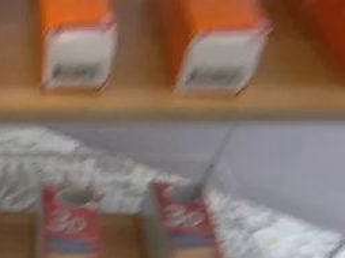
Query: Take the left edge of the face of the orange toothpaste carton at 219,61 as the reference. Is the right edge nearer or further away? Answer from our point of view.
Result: Further away.
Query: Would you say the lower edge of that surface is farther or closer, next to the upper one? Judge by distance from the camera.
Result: Farther.
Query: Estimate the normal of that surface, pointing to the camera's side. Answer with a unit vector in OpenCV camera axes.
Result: [0.14, 0.52, -0.84]
